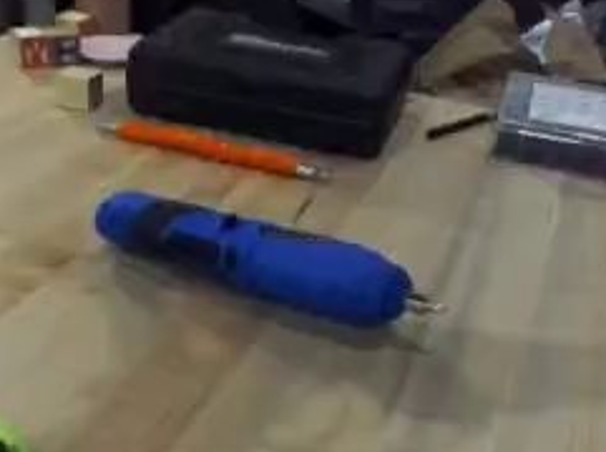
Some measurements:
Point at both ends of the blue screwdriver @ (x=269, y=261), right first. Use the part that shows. (x=440, y=312) and (x=97, y=211)
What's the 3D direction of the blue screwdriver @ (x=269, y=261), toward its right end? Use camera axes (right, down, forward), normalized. x=0.91, y=0.25, z=-0.34
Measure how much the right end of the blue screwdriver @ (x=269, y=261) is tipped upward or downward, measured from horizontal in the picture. Downward by 16°.
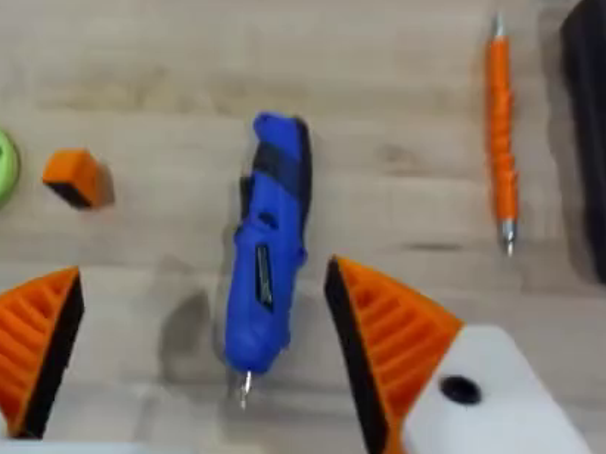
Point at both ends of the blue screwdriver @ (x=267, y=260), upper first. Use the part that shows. (x=289, y=114) and (x=245, y=406)
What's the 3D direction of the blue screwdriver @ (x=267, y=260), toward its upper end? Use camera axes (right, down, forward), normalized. x=0.12, y=-0.95, z=0.27
